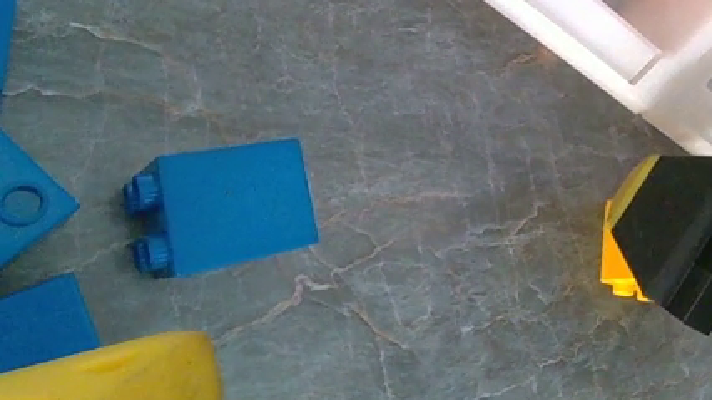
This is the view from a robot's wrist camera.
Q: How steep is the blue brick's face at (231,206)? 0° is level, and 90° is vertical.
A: 1°
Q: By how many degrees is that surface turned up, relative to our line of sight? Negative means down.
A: 6
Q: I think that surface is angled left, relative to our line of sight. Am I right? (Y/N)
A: N
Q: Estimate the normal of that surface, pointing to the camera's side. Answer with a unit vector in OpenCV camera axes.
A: [0.42, -0.10, -0.90]
